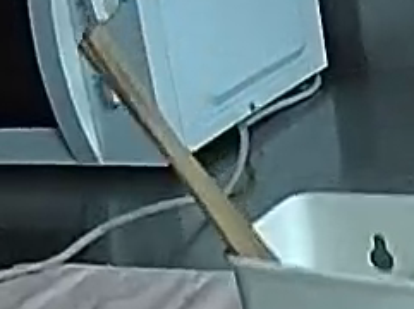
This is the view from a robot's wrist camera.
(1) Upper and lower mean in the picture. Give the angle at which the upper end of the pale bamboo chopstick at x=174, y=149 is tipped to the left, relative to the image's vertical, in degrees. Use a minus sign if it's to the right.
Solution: 37
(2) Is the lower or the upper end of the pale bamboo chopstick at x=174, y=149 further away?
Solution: The lower end
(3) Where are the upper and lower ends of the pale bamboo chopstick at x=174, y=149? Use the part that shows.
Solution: x=86, y=31 and x=263, y=267
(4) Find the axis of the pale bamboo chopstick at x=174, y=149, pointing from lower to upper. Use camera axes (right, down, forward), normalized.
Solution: x=-0.55, y=-0.74, z=-0.38
